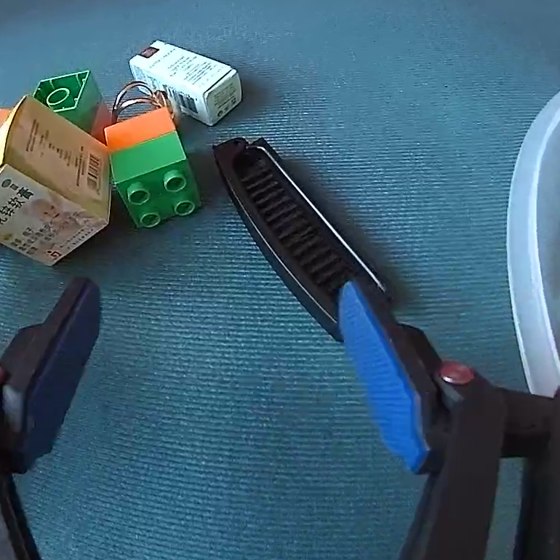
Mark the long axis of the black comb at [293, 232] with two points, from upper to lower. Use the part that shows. [229, 136] and [356, 329]
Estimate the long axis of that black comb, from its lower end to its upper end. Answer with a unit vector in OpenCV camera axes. (-0.45, -0.77, 0.46)
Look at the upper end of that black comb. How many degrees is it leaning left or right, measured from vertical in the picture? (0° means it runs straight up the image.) 33 degrees left
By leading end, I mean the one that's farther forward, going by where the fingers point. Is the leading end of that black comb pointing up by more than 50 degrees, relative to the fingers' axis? no
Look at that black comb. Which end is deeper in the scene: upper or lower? upper
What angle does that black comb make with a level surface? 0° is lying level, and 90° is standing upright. 0 degrees
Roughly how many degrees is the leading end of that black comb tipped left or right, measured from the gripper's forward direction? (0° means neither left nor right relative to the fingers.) 24 degrees left
